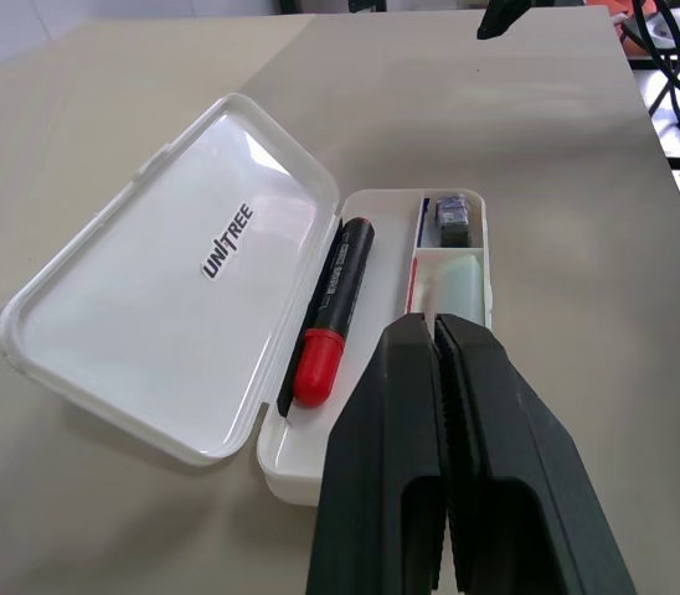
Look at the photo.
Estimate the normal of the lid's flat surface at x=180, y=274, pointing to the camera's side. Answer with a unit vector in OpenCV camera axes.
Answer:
[0.66, -0.43, -0.62]
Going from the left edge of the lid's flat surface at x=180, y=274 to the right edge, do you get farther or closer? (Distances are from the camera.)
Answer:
farther
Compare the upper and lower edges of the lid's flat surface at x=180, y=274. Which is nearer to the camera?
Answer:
lower
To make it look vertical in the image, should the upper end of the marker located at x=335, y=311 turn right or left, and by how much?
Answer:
turn it left by 18°
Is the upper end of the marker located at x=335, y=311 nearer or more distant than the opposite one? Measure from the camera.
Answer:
more distant
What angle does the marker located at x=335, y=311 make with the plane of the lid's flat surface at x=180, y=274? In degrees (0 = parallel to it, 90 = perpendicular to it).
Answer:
0°
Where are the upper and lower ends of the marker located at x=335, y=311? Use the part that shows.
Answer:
x=364, y=218 and x=305, y=405
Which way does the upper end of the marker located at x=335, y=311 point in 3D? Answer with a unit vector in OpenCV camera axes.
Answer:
[0.21, -0.68, 0.70]
